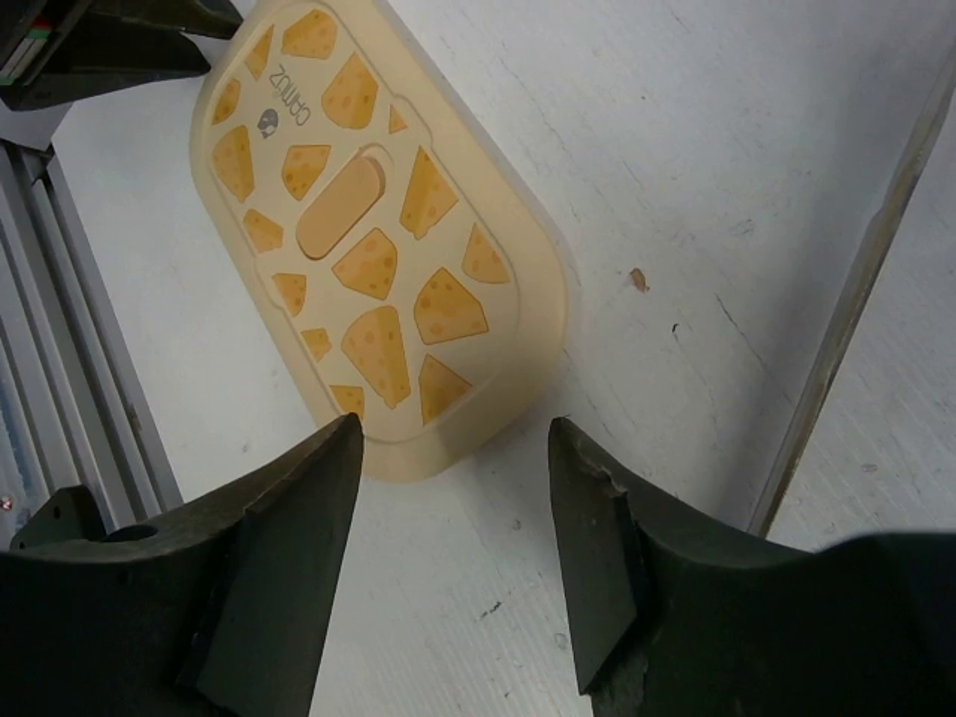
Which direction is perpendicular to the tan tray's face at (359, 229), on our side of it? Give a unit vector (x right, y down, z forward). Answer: x=-0.44, y=-0.02, z=-0.90
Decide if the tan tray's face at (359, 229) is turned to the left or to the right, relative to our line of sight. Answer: Left
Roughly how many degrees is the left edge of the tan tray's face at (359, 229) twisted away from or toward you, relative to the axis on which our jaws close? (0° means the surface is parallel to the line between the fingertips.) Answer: 26 deg away
